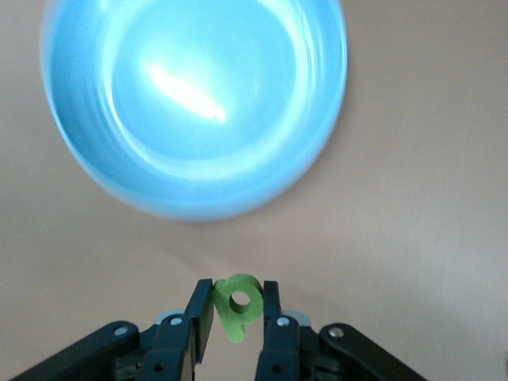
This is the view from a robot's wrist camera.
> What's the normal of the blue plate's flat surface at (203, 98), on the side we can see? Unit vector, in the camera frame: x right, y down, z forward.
(-0.07, 0.00, -1.00)
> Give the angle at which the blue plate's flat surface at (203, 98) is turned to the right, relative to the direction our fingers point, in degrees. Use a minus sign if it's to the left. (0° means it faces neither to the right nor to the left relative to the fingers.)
-3
